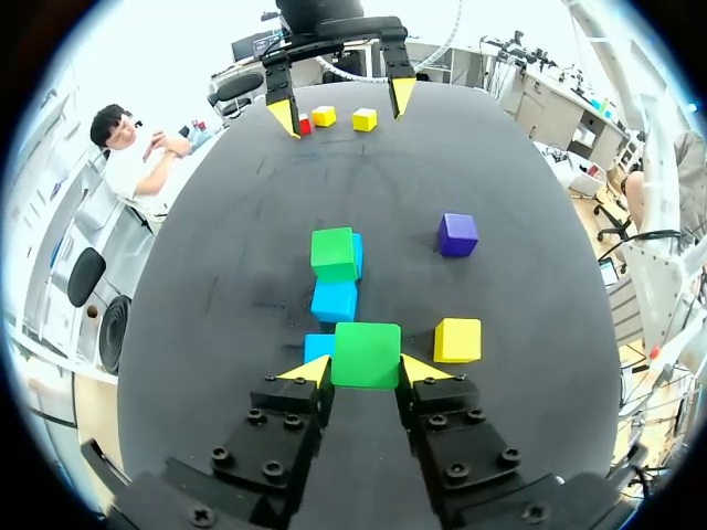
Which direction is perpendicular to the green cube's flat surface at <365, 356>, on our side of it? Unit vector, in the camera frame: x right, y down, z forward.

x=-0.05, y=-0.49, z=-0.87

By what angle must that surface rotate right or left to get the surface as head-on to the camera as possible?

0 degrees

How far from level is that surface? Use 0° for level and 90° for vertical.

4 degrees

